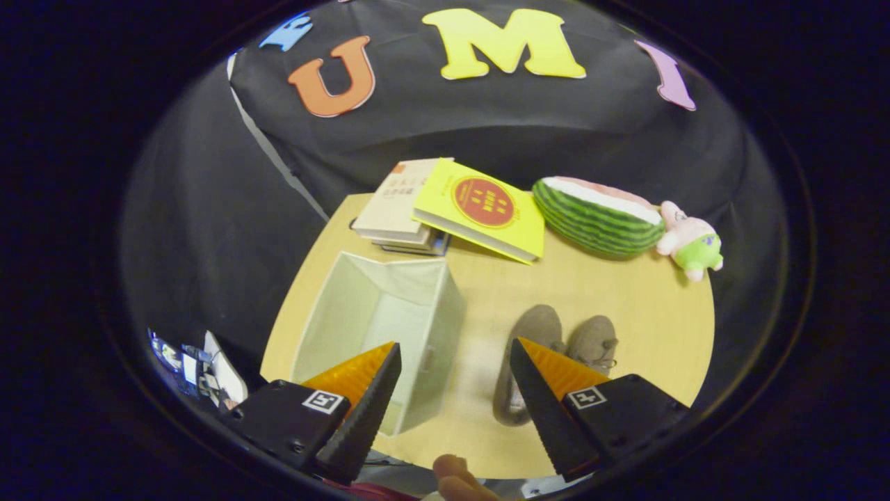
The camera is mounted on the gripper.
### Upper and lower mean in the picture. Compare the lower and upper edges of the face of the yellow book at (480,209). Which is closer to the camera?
Lower.

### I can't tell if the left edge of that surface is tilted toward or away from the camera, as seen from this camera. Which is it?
Toward.

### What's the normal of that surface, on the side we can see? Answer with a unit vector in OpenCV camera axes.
[0.26, -0.42, -0.87]

